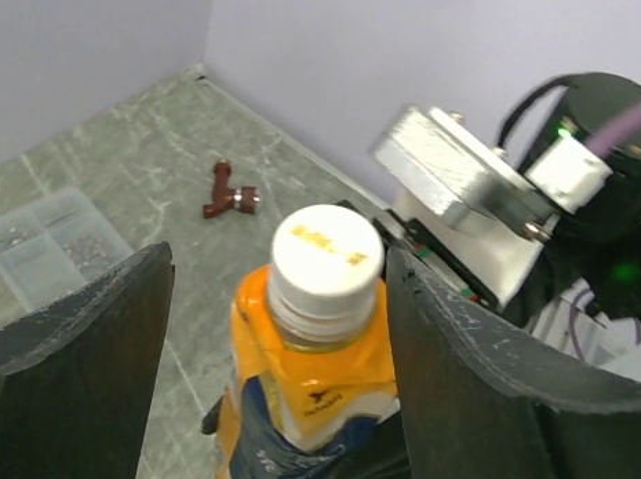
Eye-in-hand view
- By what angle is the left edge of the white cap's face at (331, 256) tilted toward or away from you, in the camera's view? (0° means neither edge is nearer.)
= 6 deg toward
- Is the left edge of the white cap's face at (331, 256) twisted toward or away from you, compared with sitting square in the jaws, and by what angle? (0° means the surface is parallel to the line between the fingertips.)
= 3 deg toward
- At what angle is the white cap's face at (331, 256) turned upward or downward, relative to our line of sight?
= 27 deg up
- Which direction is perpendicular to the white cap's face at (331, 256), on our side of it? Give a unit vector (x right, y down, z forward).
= x=0.07, y=-0.48, z=-0.87
